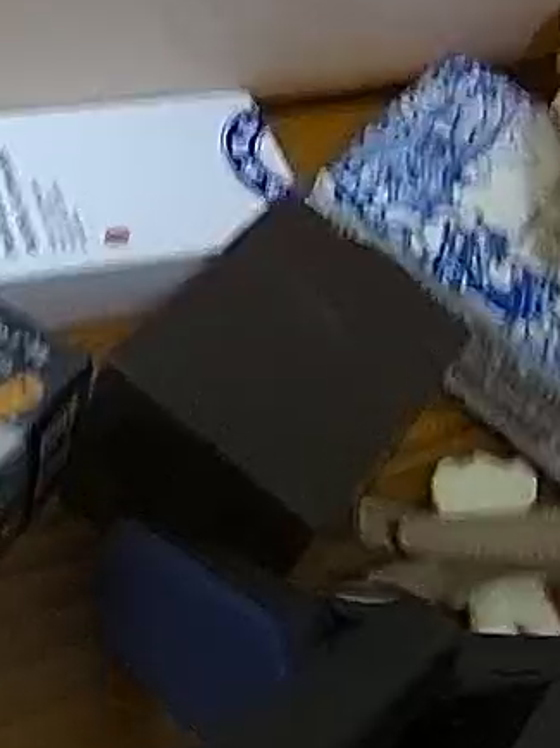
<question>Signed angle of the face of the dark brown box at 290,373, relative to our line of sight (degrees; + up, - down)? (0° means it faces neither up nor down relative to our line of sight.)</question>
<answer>36</answer>
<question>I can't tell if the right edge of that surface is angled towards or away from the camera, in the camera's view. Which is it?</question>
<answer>Away</answer>
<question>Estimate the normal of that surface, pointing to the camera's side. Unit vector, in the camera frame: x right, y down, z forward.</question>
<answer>(0.28, -0.57, -0.77)</answer>
